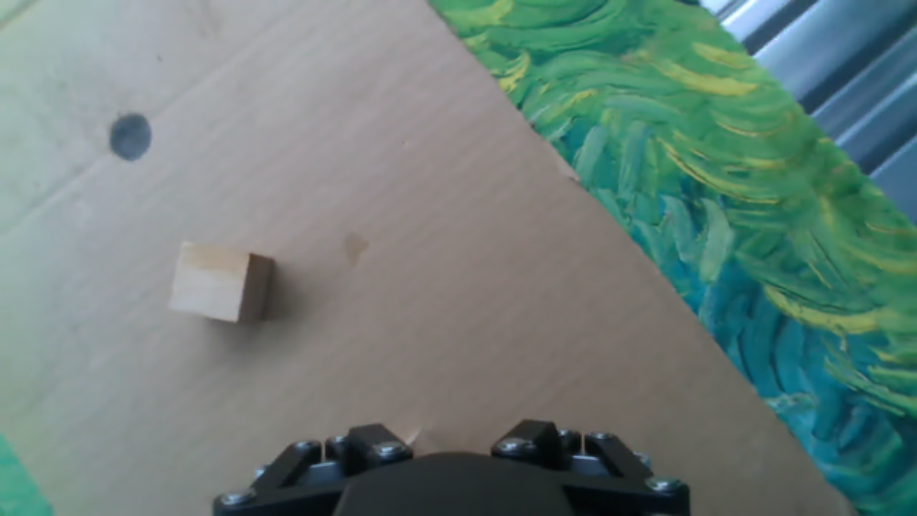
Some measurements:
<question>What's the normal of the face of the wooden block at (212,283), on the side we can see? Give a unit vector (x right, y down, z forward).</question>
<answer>x=-0.07, y=-0.10, z=-0.99</answer>
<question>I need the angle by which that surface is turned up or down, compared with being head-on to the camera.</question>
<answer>4 degrees up</answer>
